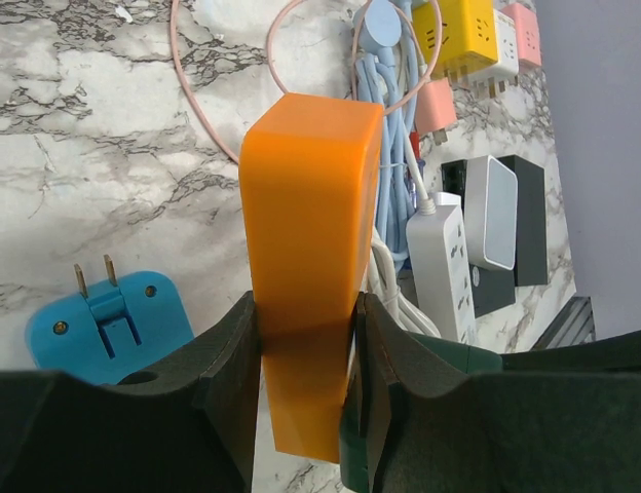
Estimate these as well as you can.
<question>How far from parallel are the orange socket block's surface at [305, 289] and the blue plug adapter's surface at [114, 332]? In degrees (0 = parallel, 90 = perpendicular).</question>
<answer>60 deg.</answer>
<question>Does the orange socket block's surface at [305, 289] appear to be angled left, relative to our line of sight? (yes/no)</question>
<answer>Yes.</answer>
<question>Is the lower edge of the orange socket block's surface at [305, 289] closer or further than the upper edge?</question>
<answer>Further.</answer>
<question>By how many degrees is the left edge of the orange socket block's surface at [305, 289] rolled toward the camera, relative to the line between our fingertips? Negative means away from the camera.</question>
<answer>-5</answer>
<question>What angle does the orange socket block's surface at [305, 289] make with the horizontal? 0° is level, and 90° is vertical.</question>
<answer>60 deg.</answer>
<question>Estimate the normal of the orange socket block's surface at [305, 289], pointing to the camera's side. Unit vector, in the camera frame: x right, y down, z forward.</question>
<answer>(-0.10, 0.60, -0.79)</answer>
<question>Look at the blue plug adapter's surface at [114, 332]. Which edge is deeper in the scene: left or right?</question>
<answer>The right edge.</answer>
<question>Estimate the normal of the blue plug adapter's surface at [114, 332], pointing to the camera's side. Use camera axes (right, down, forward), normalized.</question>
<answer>(0.65, -0.06, -0.76)</answer>
